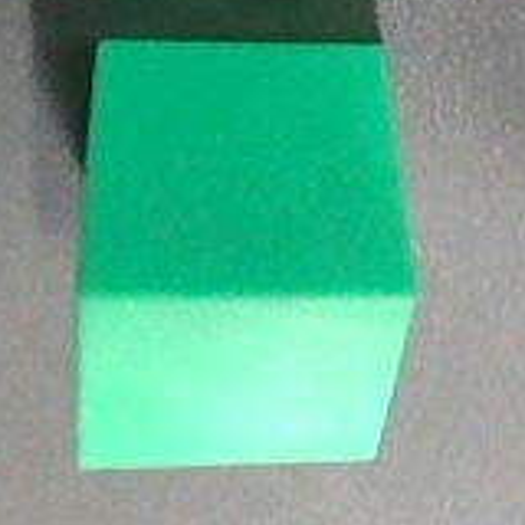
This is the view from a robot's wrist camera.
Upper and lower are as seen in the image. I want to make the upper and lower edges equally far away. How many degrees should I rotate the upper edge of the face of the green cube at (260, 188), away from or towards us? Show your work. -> Normal (right, down, forward): [0.07, -0.48, -0.87]
Result: turn it towards us by 32 degrees
